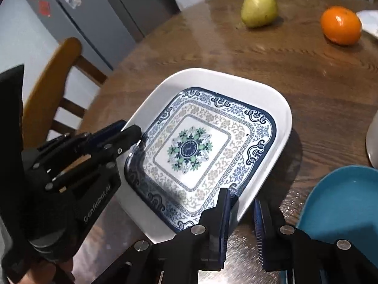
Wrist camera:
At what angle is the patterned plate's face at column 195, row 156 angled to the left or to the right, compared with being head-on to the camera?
to the left by 28°
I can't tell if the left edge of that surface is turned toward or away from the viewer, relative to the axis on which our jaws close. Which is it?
away from the viewer
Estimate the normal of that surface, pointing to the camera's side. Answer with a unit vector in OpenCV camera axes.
x=-0.46, y=-0.41, z=-0.79
